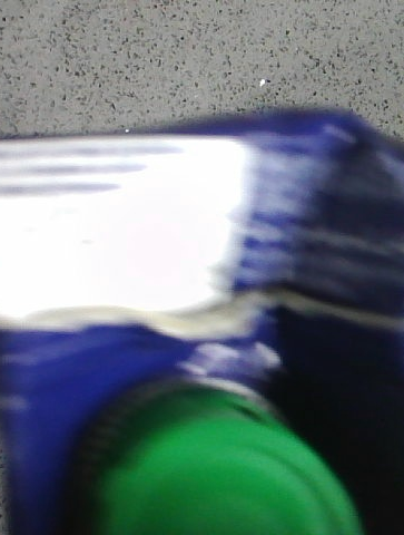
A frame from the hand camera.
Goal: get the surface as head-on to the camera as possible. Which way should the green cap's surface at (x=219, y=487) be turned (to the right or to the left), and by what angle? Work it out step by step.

Normal (right, down, forward): (0.16, 0.22, -0.96)
Result: Turn it left by 12 deg

